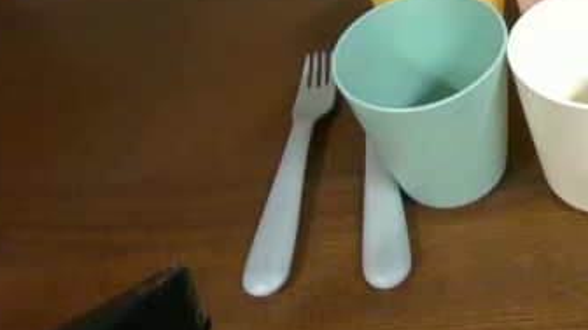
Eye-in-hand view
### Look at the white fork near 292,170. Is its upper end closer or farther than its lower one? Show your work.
Ends: upper 323,53; lower 258,296
Axis, lower to upper (right, down, forward): [0.18, -0.76, 0.62]
Result: farther

